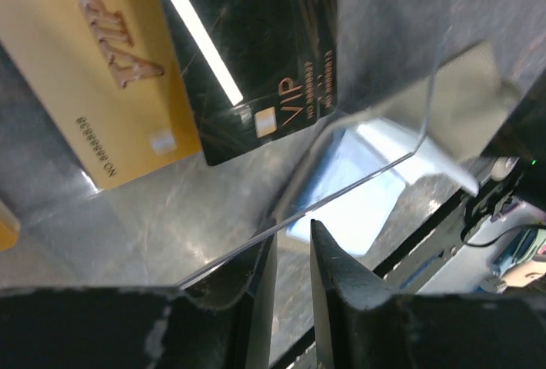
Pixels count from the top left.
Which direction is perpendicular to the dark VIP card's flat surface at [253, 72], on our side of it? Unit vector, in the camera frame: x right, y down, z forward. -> [0.50, 0.50, -0.71]
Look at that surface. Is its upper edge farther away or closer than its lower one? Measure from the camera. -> closer
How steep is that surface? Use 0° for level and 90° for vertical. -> 1°
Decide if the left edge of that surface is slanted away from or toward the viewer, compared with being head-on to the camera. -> toward
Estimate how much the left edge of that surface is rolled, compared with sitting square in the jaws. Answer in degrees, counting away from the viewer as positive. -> -33
